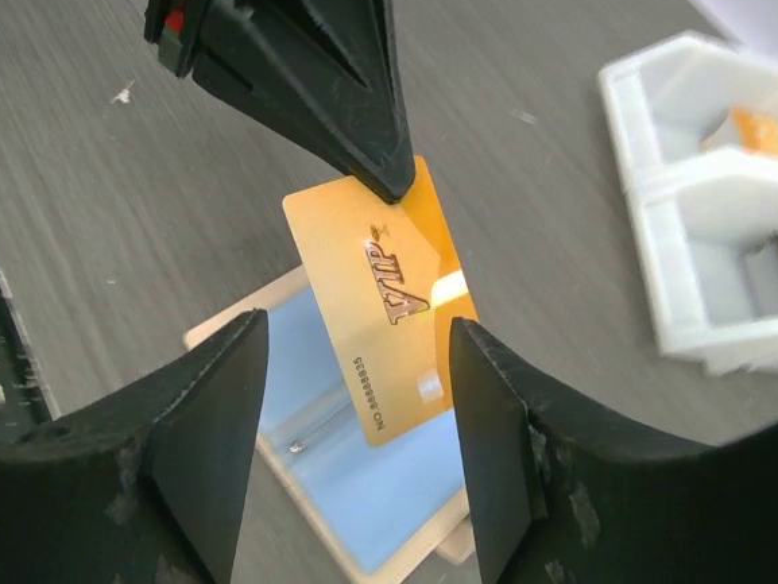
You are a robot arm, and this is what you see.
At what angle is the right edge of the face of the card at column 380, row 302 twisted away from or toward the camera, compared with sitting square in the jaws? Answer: 21° away from the camera
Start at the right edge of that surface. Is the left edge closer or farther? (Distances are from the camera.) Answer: closer
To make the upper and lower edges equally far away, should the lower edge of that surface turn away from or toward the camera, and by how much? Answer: turn it 2° away from the camera
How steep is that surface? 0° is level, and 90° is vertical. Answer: 22°
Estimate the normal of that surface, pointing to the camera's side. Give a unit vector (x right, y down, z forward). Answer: [0.39, -0.05, -0.92]
